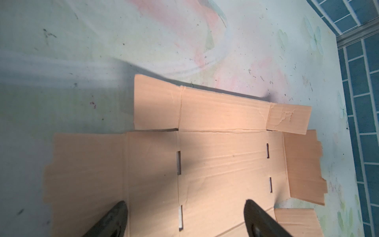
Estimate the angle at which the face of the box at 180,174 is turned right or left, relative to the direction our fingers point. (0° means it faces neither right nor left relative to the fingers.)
Right by 32°
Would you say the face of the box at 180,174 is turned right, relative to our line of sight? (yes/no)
Yes
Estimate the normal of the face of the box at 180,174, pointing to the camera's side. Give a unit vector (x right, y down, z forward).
[0.52, -0.14, -0.85]
